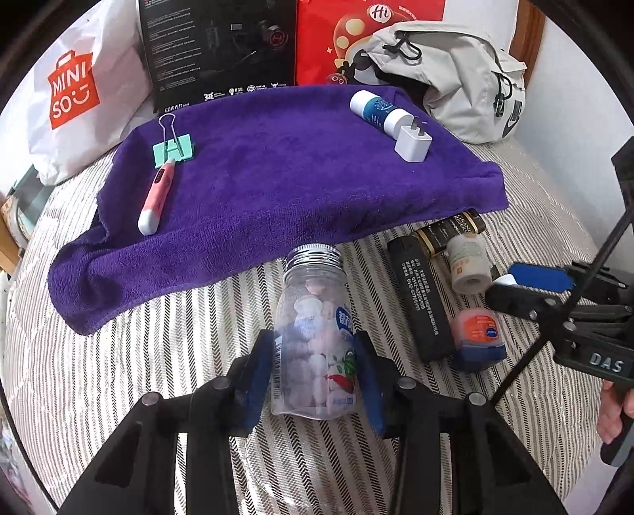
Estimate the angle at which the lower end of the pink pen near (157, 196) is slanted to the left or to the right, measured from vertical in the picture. 19° to the left
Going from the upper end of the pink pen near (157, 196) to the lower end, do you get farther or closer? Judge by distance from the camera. closer
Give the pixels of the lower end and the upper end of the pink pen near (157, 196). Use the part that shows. (145, 235) and (172, 158)
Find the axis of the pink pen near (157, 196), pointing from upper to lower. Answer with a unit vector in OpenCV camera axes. x=0.16, y=0.85, z=-0.51
